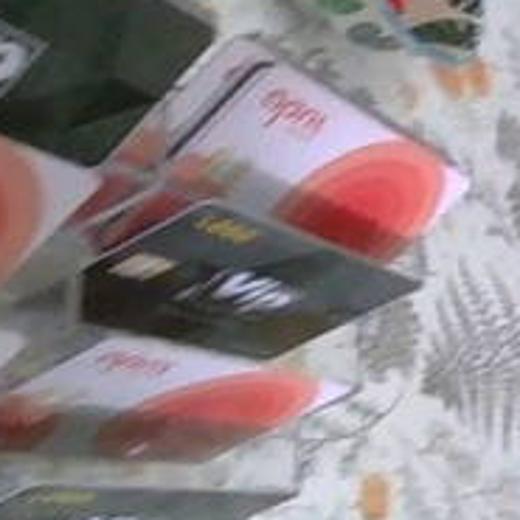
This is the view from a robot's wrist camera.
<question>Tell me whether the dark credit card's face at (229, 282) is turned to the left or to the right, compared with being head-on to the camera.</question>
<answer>to the right</answer>
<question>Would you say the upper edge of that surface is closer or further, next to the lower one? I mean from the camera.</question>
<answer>closer</answer>
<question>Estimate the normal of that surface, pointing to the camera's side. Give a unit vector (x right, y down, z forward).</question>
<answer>(0.24, 0.87, -0.44)</answer>
